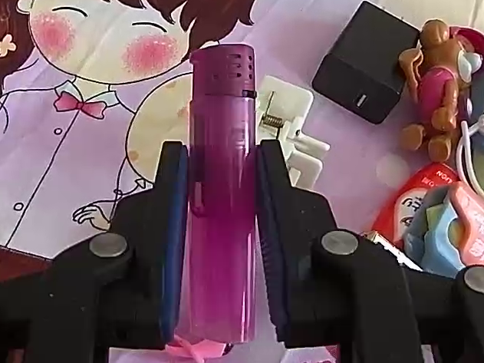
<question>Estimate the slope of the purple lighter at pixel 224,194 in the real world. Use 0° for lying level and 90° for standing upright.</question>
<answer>23 deg</answer>
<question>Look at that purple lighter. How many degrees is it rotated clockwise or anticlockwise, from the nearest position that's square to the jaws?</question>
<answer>1 deg clockwise</answer>
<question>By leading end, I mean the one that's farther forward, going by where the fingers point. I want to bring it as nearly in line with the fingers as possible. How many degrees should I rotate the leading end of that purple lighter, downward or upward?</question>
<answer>turn it 56 deg down</answer>
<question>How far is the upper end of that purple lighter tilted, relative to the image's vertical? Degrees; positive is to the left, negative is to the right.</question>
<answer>-1</answer>
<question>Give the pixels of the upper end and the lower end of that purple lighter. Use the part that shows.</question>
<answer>226,44 and 221,343</answer>
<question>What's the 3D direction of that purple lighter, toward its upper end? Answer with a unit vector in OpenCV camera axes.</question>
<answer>[0.01, -1.00, 0.02]</answer>
